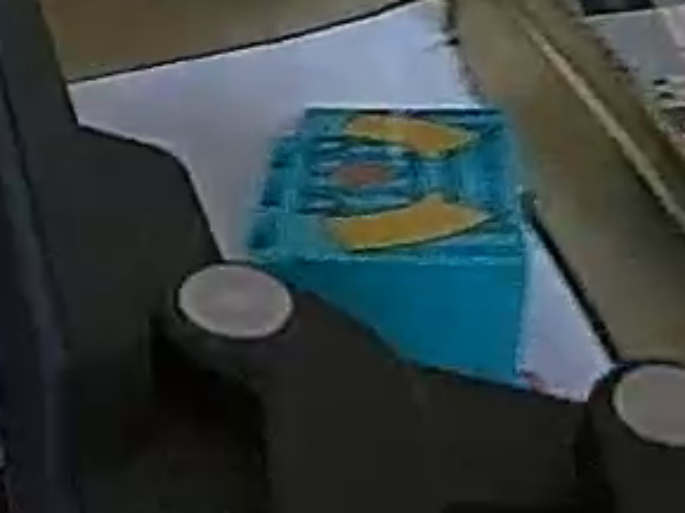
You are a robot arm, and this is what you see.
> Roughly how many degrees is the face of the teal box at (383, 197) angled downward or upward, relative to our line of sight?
up by 64°
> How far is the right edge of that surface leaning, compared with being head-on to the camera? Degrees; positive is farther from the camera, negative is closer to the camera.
5
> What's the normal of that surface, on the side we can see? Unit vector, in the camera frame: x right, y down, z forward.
[0.04, -0.88, -0.47]
